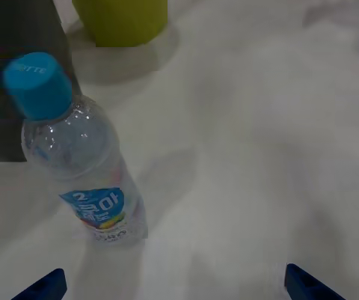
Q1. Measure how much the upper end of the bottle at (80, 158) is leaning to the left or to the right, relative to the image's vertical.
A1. To the left by 31°.

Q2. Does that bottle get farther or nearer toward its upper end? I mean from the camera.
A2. Nearer.

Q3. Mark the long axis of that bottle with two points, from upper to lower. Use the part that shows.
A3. (20, 57) and (132, 244)

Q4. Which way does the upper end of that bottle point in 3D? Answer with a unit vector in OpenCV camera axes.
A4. x=-0.15, y=-0.70, z=-0.70

